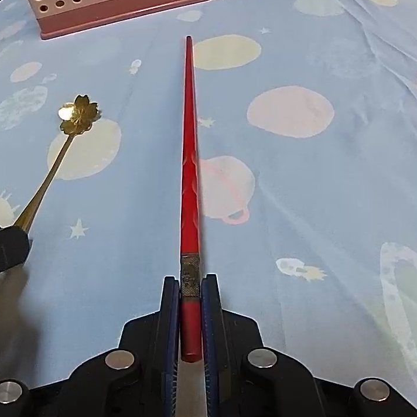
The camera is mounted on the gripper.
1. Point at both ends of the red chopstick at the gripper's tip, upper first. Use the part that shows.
x=189, y=36 and x=192, y=363
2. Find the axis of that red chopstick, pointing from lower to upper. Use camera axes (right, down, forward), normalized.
x=-0.04, y=-0.76, z=0.65
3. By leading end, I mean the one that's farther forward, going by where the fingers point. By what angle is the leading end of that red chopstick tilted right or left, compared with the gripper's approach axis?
1° left
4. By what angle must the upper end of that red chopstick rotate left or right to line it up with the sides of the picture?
0°
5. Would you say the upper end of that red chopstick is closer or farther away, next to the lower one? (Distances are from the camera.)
farther away
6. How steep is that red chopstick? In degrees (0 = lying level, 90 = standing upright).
5°
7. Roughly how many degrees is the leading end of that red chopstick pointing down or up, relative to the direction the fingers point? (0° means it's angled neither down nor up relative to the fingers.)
33° up
